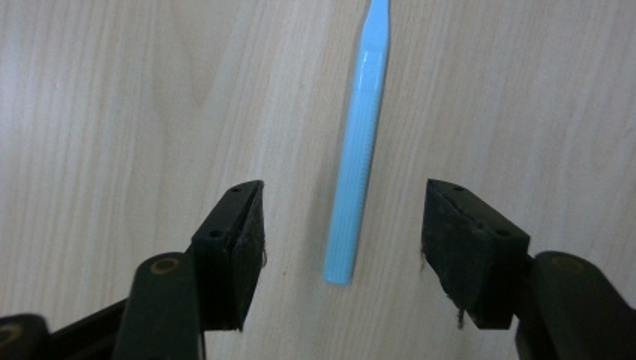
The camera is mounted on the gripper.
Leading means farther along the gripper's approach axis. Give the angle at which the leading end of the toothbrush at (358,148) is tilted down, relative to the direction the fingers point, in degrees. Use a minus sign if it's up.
-74

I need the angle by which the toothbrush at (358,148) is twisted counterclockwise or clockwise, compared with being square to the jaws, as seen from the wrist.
Clockwise by 9 degrees.

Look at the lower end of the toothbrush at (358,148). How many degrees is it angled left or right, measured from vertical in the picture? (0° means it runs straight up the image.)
Left by 9 degrees.

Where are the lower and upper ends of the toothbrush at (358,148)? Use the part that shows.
(335,284) and (381,0)

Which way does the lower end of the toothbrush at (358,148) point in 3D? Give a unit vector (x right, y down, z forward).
[-0.16, 0.99, 0.02]

